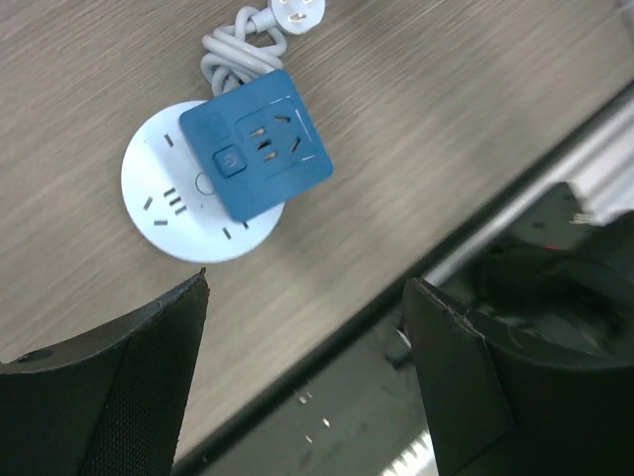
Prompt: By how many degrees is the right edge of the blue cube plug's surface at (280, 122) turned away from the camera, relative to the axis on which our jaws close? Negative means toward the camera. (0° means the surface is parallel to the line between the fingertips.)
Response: 14

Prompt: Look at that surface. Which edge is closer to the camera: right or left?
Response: Left

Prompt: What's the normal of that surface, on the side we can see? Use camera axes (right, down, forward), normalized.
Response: [0.25, 0.09, -0.96]

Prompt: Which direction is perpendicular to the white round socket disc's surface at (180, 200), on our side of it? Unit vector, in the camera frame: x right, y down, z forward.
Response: [0.23, 0.09, -0.97]

